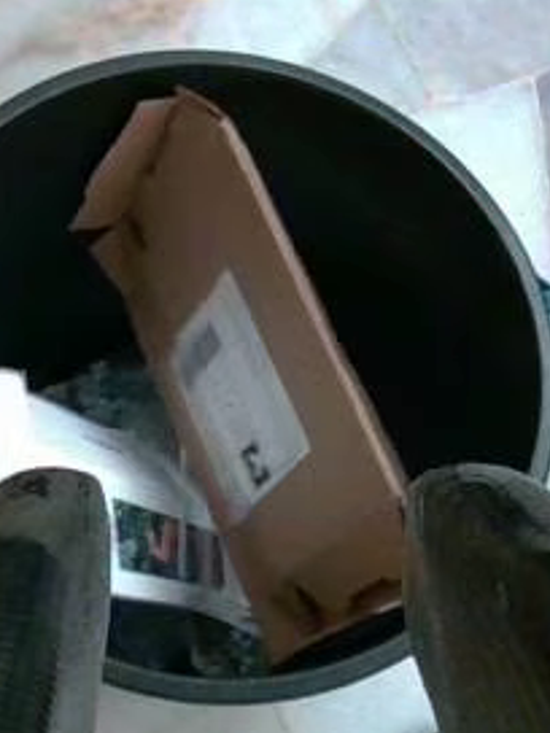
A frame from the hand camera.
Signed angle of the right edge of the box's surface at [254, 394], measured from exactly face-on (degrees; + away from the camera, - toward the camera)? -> -54
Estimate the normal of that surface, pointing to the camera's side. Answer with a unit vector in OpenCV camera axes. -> (-0.77, 0.21, -0.60)
